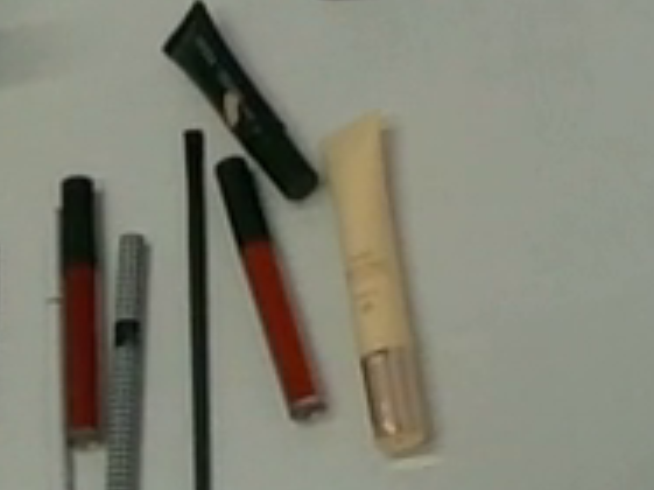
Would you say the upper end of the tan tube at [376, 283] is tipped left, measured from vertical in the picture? Yes.
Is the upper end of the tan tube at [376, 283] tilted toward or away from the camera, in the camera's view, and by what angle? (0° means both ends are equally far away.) Away by 27 degrees.
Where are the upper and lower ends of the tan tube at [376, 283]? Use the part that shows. [350, 119] and [403, 456]
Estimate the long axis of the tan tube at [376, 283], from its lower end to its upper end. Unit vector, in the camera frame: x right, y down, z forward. x=-0.12, y=-0.87, z=0.48
